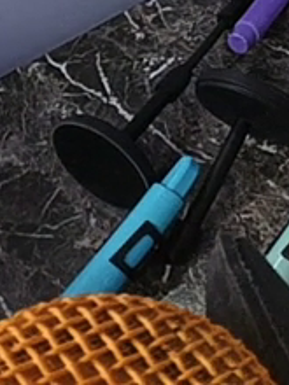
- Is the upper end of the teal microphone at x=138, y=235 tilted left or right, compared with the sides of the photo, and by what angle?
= 40 deg right
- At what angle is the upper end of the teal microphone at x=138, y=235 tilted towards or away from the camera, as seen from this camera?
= 7 deg away
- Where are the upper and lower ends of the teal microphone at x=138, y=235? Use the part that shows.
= x=197, y=162 and x=76, y=307
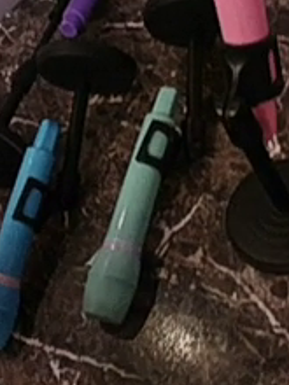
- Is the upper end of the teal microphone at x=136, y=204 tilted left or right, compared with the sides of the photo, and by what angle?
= 18 deg right
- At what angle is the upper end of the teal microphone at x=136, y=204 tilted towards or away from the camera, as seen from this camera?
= 18 deg away
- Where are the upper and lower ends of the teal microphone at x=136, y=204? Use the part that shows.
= x=174, y=88 and x=99, y=320
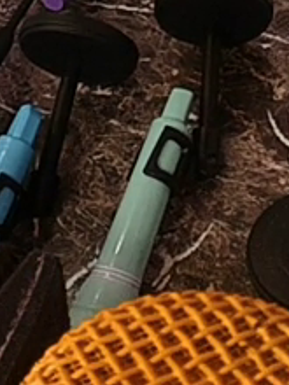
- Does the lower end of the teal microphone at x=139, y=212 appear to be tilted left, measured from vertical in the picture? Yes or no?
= Yes
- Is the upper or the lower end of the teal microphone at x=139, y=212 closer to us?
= Lower
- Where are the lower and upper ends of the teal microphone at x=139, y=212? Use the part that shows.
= x=91, y=334 and x=187, y=90
